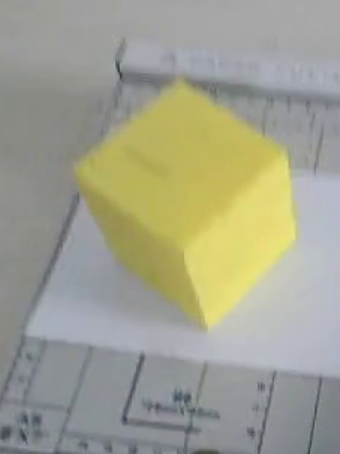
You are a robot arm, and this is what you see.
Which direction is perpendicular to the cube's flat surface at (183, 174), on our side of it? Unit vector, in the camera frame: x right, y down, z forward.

(-0.20, -0.58, -0.79)

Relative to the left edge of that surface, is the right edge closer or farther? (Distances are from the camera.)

closer

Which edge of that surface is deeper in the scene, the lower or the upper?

the upper edge

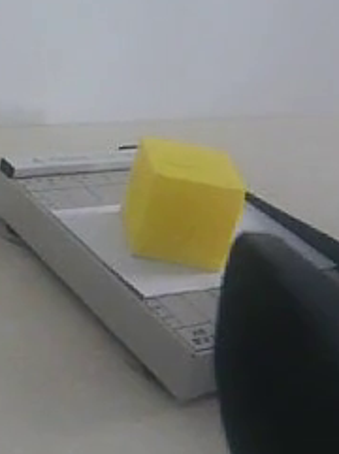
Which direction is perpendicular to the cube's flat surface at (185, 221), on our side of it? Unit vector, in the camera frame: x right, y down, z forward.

(0.12, 0.48, -0.87)

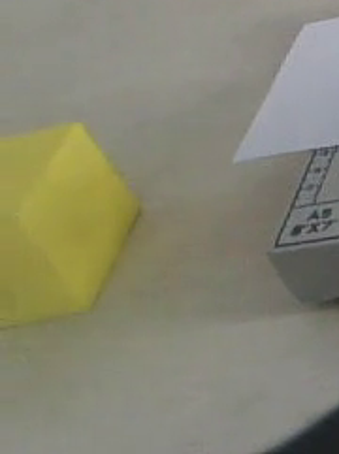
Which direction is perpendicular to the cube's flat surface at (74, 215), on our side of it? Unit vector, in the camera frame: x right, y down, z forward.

(0.82, -0.11, -0.57)

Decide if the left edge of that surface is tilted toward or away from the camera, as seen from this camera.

toward the camera

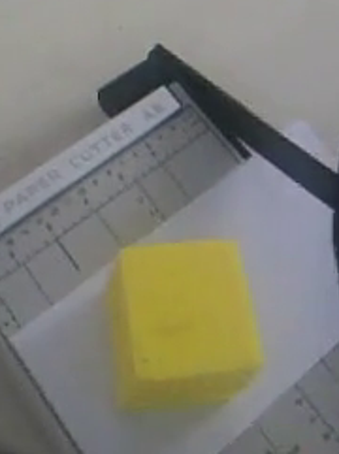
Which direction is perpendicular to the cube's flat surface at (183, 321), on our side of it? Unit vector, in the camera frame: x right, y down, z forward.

(0.18, -0.37, -0.91)

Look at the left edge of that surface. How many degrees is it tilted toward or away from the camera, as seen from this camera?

toward the camera by 12°

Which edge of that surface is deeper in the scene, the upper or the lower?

the upper edge

